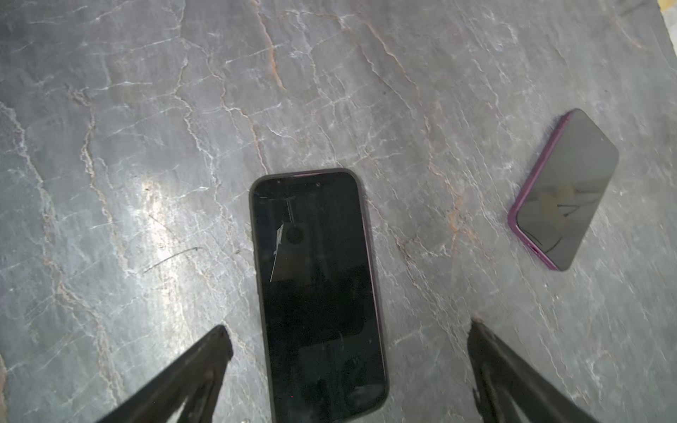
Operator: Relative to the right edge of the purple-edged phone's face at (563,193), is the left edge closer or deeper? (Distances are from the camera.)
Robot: closer
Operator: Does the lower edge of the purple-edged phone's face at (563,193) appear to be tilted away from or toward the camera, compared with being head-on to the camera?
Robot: toward
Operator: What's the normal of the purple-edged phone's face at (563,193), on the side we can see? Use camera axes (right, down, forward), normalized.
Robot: (0.18, -0.12, -0.98)
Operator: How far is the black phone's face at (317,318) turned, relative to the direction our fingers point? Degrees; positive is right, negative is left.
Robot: 19
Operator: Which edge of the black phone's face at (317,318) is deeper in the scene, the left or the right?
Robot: right
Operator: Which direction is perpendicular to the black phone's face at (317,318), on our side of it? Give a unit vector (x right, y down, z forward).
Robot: (0.25, -0.07, -0.96)
